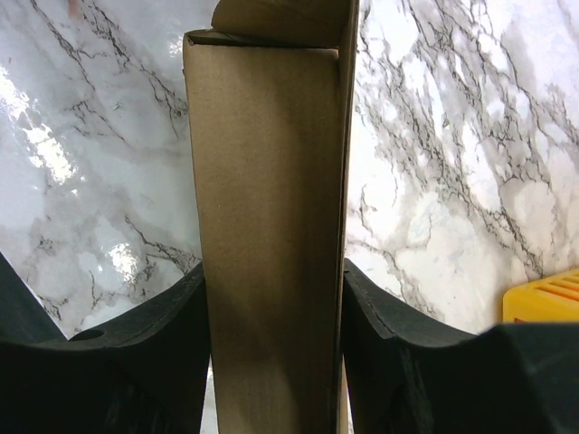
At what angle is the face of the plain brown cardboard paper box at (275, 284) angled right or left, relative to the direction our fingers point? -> 6° right
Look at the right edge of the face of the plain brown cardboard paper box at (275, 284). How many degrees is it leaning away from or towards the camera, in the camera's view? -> 2° away
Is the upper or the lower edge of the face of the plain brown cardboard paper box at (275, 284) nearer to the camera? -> upper
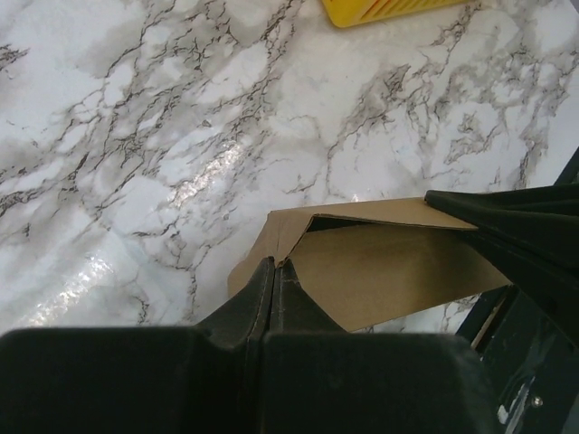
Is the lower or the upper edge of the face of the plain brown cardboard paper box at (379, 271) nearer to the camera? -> lower
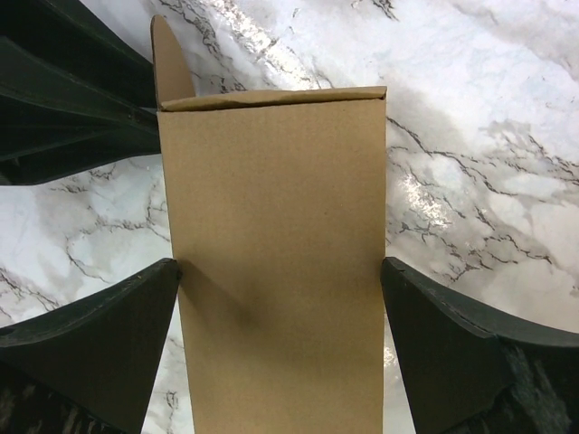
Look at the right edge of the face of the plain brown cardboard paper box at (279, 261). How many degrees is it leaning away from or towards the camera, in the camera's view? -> 5° towards
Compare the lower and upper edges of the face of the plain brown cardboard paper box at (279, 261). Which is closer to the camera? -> upper
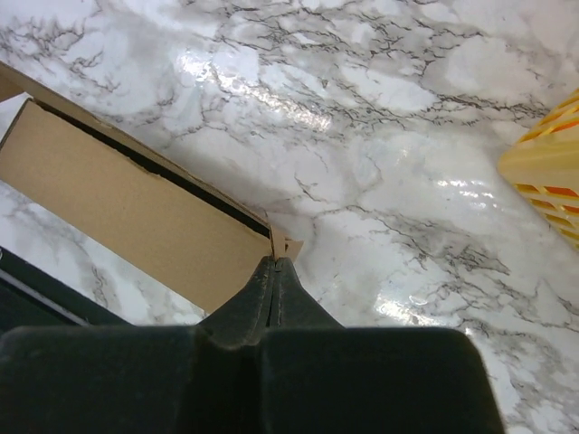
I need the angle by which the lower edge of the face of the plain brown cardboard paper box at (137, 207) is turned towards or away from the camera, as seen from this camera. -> 0°
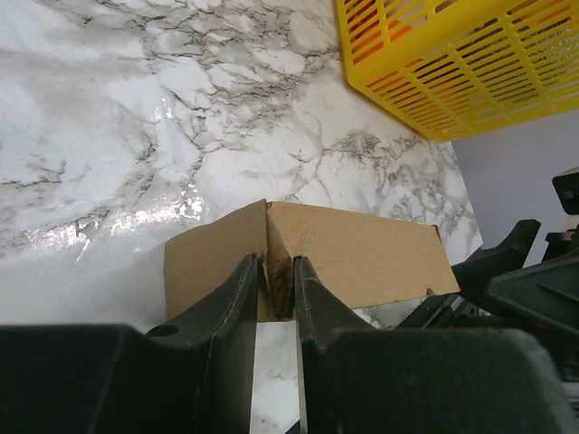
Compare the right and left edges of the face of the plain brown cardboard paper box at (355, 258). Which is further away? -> right
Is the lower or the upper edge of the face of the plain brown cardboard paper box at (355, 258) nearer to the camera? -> lower
